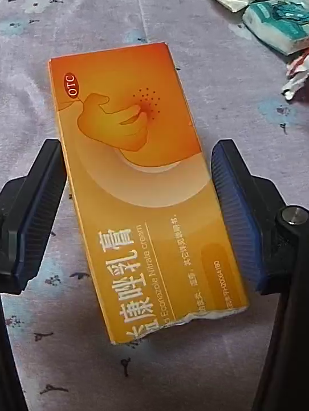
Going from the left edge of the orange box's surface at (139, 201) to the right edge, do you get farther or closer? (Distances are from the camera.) farther
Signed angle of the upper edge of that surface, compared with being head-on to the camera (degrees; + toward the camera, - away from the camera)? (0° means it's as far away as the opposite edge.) -13
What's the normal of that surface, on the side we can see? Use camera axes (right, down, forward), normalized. (0.21, -0.21, -0.95)
